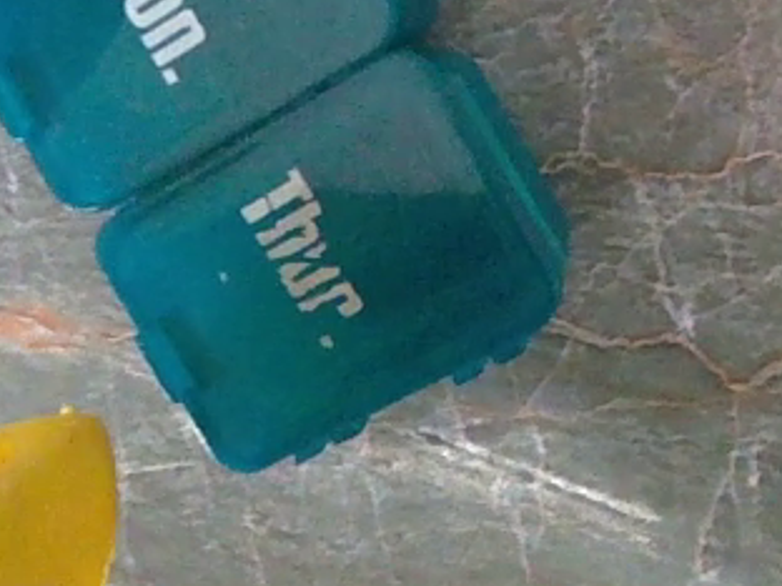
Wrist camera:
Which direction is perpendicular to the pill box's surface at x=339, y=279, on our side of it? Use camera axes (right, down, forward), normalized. x=-0.23, y=0.32, z=-0.92
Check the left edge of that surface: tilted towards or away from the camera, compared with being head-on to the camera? away from the camera
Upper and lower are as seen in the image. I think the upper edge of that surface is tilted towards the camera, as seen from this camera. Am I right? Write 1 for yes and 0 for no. 1
